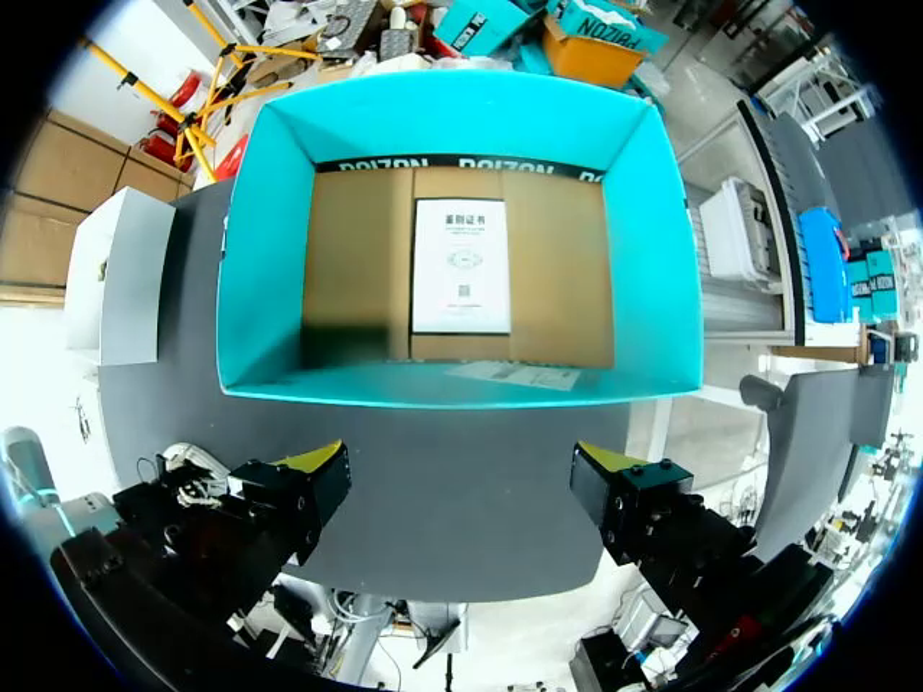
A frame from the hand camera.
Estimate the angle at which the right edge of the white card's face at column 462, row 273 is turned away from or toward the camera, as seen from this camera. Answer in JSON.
{"direction": "away", "degrees": 1}
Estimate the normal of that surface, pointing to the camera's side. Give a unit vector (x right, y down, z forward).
[0.01, 0.02, -1.00]
